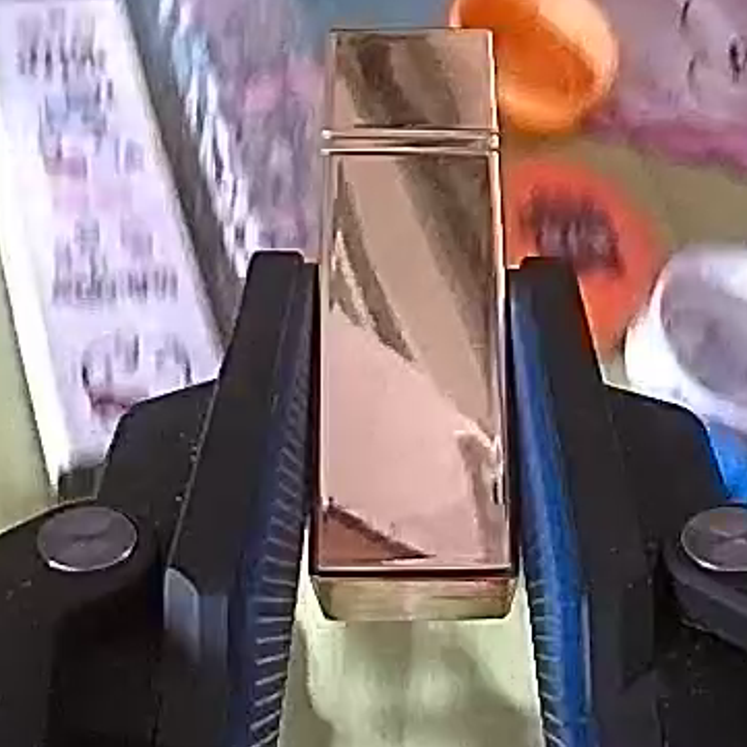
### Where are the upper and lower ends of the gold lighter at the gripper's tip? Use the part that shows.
(417, 29) and (414, 618)

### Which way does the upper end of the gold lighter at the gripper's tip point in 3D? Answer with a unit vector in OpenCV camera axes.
x=0.02, y=-0.93, z=0.37

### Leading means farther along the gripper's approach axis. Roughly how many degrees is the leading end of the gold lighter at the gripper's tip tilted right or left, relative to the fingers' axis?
0°

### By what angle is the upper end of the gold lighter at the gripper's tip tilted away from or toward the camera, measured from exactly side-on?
away by 25°

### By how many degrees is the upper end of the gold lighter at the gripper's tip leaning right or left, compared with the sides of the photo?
0°

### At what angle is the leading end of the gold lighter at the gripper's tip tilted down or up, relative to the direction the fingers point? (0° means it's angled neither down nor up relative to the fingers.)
up by 35°

